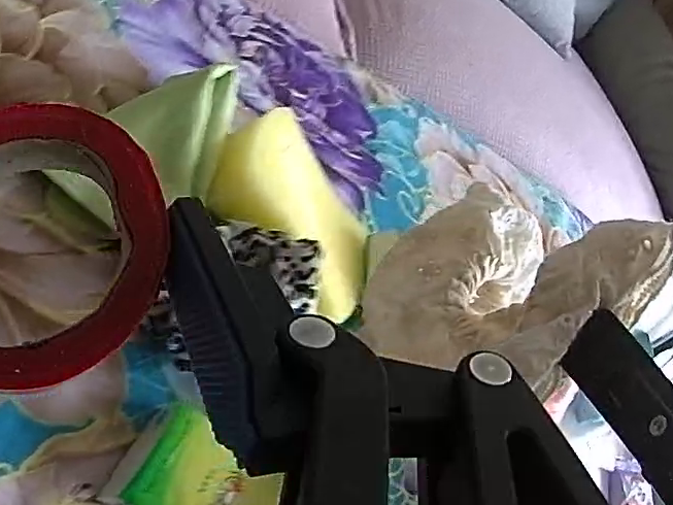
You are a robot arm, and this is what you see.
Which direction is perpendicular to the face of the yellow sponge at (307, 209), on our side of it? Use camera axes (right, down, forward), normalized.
(0.85, -0.30, -0.43)
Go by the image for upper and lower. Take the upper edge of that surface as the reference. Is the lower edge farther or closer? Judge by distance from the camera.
closer
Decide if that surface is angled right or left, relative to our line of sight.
right
